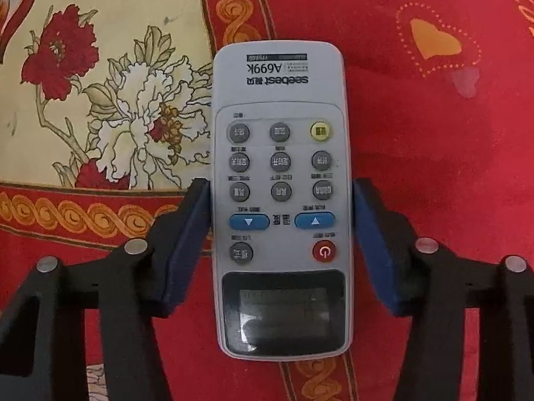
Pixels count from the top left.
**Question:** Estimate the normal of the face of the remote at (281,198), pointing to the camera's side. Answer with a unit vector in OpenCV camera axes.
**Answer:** x=-0.05, y=0.04, z=-1.00

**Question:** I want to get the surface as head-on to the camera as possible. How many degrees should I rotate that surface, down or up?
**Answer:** turn it 2° up

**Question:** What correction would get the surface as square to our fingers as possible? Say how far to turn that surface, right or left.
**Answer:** 0°

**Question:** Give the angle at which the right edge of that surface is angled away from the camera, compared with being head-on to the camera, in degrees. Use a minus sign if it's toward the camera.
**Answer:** 0

